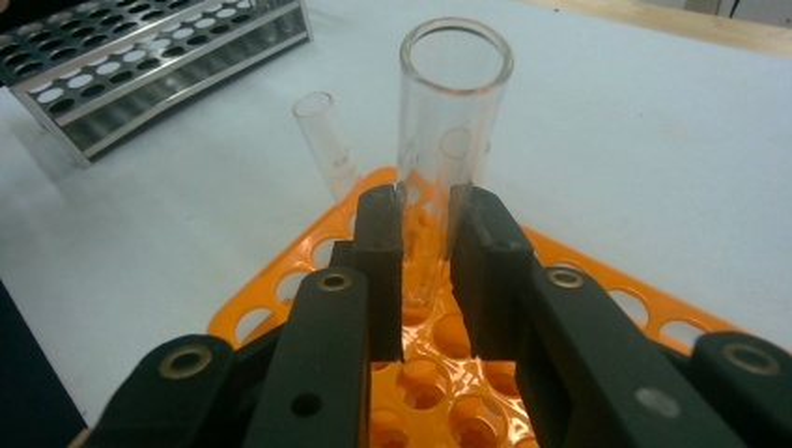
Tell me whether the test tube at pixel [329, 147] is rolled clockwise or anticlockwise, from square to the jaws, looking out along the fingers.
Anticlockwise.
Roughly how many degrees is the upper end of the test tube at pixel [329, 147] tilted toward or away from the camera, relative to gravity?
4° away.
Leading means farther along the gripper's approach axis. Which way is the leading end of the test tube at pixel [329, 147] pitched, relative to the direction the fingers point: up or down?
Down.
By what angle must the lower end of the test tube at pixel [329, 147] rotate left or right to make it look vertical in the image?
Turn it 22° left.
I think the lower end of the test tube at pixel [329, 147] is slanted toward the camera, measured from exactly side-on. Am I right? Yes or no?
No.
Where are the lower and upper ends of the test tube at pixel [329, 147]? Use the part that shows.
[350, 198] and [308, 93]
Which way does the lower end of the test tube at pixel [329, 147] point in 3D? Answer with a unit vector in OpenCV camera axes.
(0.20, 0.65, 0.73)
